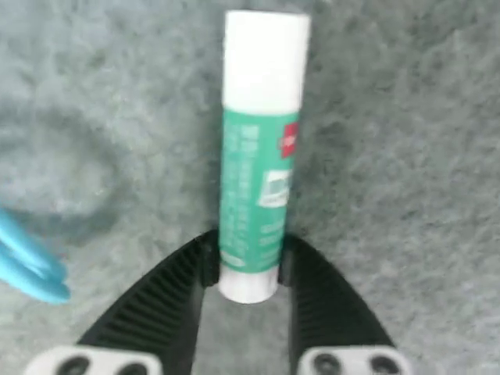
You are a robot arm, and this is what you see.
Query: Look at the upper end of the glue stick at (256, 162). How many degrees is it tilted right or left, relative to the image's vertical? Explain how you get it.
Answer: Ends: upper (263, 11); lower (249, 303)
Result: Right by 3°.
